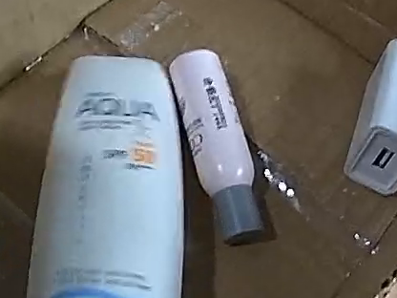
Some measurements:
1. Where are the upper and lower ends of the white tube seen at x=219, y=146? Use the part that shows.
x=190, y=51 and x=244, y=242
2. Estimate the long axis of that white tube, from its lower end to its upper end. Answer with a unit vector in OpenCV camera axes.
(-0.24, -0.90, 0.36)
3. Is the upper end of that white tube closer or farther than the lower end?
Farther.
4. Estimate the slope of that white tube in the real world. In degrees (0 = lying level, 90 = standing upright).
9°.
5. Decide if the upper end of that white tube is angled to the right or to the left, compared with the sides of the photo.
To the left.
